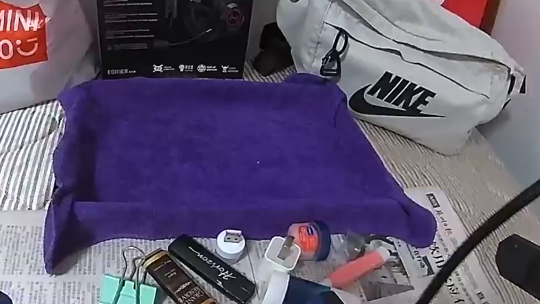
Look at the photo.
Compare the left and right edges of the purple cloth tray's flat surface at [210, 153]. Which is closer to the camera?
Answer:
left
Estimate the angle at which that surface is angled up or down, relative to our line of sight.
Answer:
48° up
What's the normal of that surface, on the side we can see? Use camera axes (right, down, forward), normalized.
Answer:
x=0.21, y=-0.74, z=-0.63
